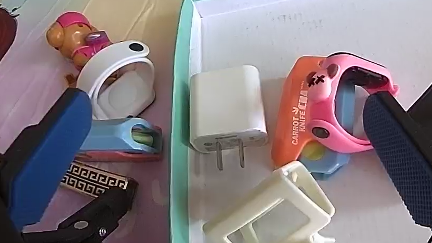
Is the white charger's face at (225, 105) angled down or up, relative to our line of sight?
Up
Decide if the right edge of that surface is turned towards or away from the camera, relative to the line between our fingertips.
Towards
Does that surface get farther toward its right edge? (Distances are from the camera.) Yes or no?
No
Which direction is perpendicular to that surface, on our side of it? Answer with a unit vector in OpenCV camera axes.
[-0.23, -0.39, -0.89]
